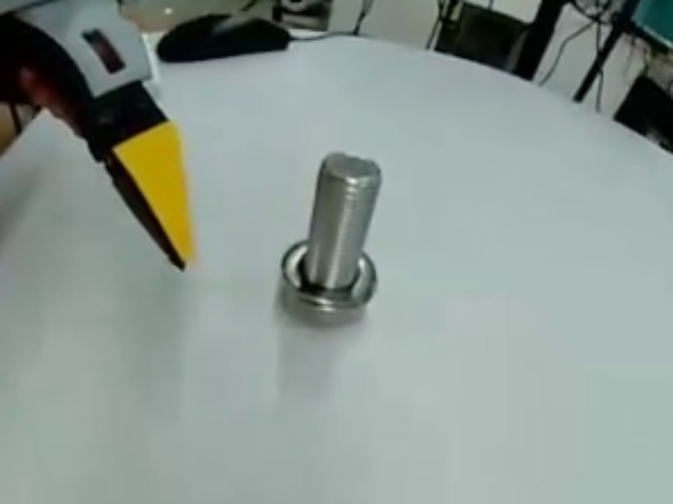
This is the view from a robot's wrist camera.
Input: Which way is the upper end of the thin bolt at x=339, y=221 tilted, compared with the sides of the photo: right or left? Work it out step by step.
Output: Ends: upper x=353, y=155; lower x=325, y=289
Result: Right.
